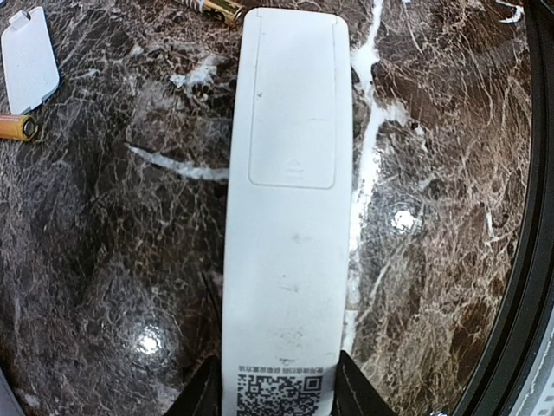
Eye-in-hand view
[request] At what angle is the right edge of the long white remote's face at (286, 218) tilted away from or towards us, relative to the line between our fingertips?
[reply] away by 3°
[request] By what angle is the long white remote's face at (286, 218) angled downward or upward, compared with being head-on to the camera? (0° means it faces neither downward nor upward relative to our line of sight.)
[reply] 0°
